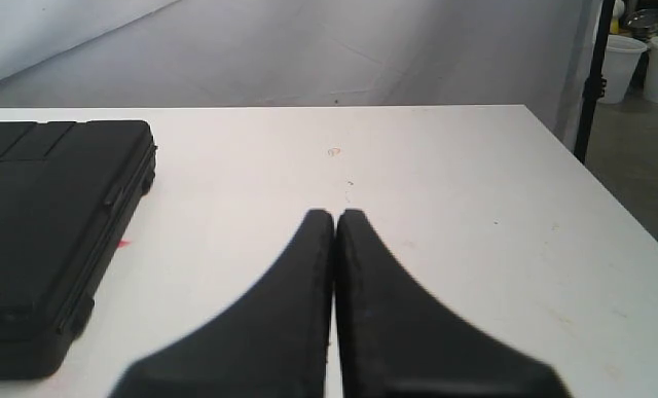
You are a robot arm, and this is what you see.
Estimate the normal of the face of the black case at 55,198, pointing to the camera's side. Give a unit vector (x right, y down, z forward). x=0.03, y=-0.83, z=-0.56
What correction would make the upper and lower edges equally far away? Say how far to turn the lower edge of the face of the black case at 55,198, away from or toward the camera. turn it away from the camera by 59 deg
